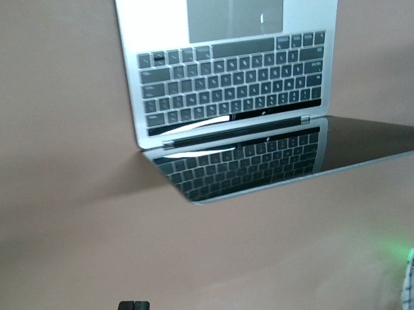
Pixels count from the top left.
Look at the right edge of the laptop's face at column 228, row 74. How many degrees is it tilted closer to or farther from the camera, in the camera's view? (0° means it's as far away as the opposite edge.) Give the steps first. Normal (right, down, forward): (0.39, 0.23, -0.89)
Result: farther by 27°
